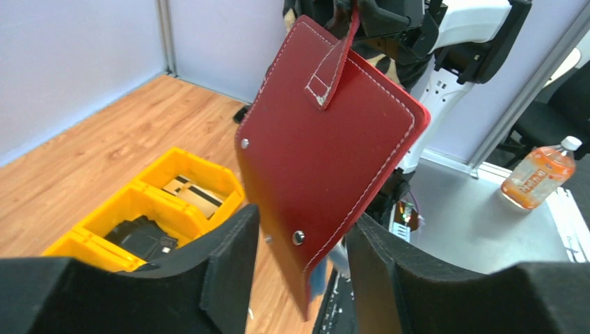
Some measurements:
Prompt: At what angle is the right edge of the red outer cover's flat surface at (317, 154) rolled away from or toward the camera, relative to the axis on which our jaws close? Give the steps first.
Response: Normal (right, down, forward): (-0.73, -0.10, -0.68)
Line between the fingertips: (1.00, 0.02, -0.03)
Result: Toward by 45 degrees

